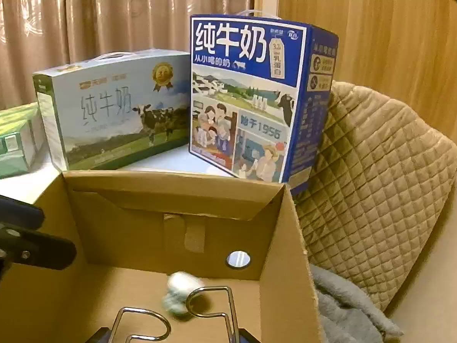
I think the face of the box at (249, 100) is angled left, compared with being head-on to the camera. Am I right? Yep
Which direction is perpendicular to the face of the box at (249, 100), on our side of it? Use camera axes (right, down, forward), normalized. [-0.68, 0.28, -0.68]
